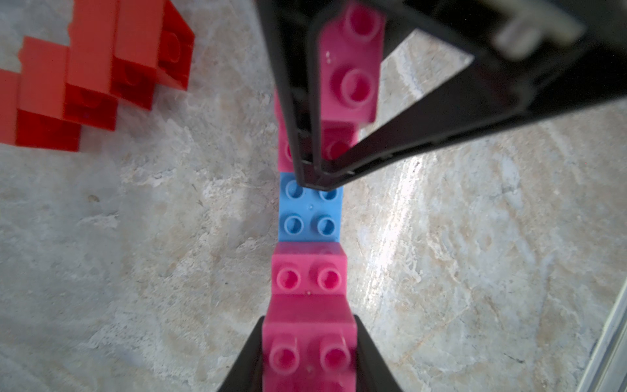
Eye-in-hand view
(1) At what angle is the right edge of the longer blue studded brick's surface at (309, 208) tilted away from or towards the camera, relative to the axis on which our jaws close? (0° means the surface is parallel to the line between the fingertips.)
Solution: 2° towards.
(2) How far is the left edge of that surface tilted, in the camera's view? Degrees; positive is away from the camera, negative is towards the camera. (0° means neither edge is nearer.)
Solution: 2
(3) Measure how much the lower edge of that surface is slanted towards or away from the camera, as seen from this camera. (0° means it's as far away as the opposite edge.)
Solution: 6° away.
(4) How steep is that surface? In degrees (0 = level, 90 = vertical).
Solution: 6°.
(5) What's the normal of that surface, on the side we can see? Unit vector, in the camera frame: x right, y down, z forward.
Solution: [-0.01, 0.06, -1.00]
